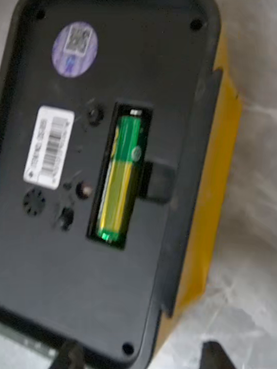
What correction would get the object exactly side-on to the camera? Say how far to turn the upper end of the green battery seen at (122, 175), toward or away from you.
turn it toward me by 2 degrees
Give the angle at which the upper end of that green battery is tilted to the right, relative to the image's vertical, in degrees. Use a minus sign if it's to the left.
11
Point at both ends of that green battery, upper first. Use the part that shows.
(135, 108) and (109, 244)
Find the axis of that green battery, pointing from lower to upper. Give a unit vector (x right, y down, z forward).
[0.20, -0.98, 0.03]
